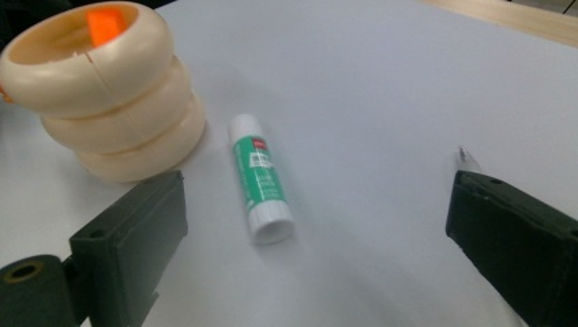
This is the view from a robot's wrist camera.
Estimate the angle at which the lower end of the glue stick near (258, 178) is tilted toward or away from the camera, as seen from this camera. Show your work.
Ends: lower (275, 241); upper (240, 115)
Axis, upper to lower (right, down, forward): x=0.27, y=0.73, z=-0.63
Result: 40° toward the camera

